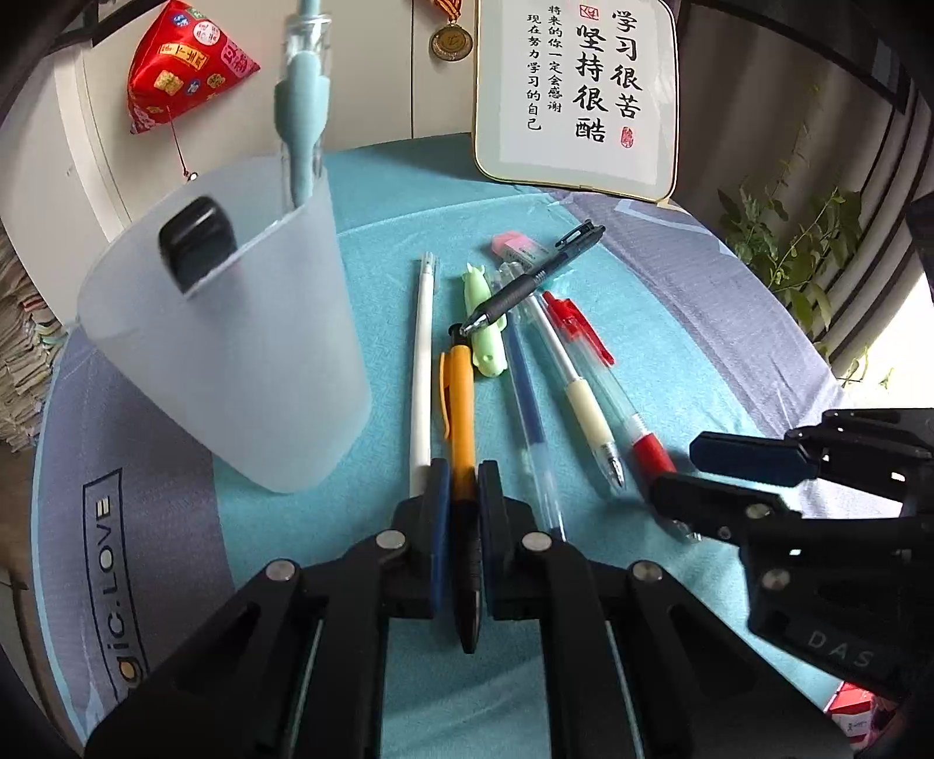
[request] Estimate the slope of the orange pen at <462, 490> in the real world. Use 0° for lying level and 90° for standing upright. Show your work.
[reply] Ends: upper <456, 324>; lower <471, 653>
Axis, lower to upper (right, down, forward): [-0.04, -0.79, 0.61]
Up: [0.06, -0.56, -0.83]
Result: 4 degrees
